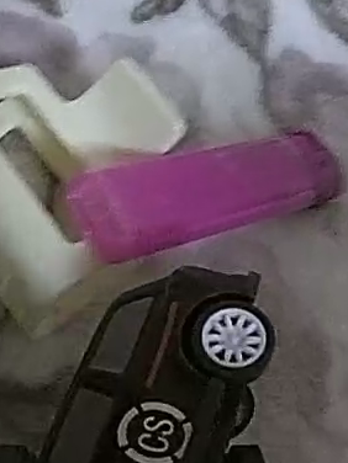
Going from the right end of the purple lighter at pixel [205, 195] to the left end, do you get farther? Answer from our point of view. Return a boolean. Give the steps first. Ends: left [71, 232]; right [339, 159]
Axis, right to left (right, down, forward): (-0.70, 0.22, -0.68)
Result: false
